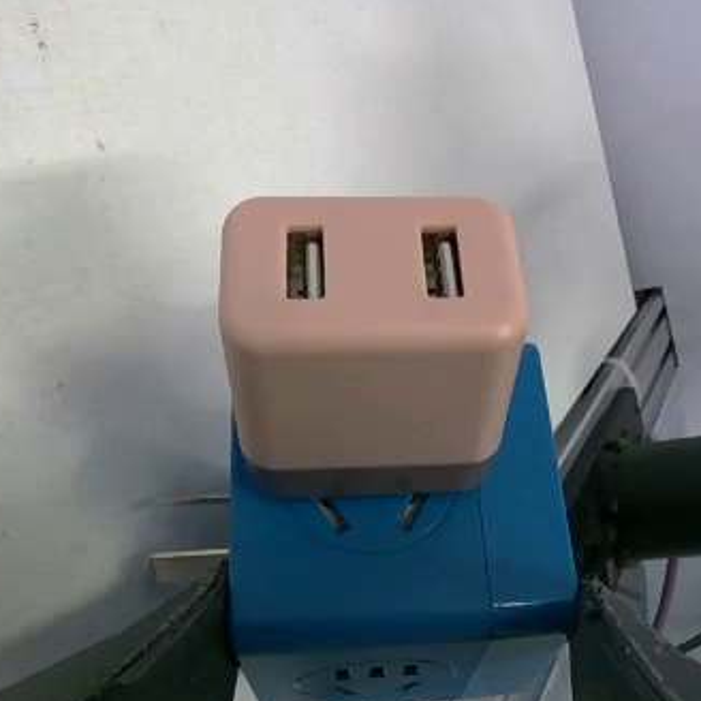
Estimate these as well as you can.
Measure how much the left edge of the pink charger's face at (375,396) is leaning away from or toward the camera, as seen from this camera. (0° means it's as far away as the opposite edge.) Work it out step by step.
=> Normal (right, down, forward): x=0.05, y=0.77, z=-0.64
Result: 6 degrees toward
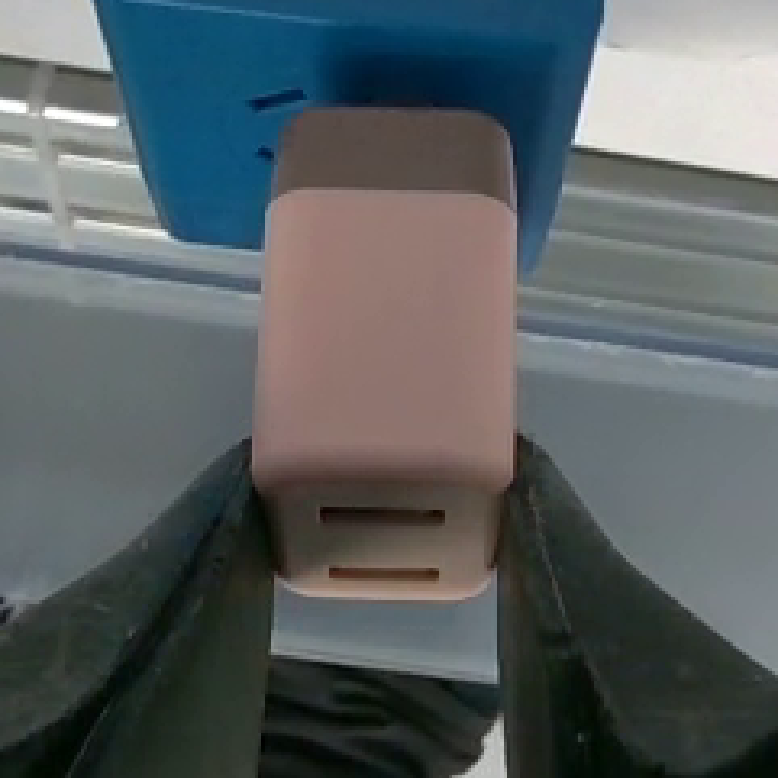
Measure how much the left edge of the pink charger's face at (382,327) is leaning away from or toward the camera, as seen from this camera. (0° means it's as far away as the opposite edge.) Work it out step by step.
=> Normal (right, down, forward): x=-0.03, y=-0.19, z=-0.98
Result: 2 degrees away
